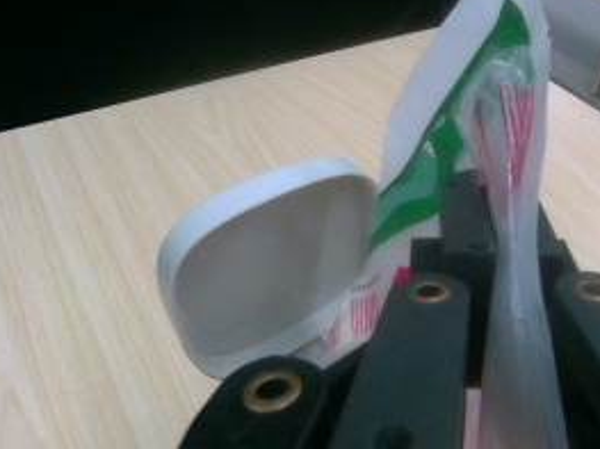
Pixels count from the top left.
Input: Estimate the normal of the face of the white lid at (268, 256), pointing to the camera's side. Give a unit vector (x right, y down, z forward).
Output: x=0.51, y=0.63, z=-0.59
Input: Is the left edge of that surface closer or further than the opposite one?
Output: closer
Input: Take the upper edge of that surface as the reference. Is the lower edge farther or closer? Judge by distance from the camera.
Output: farther
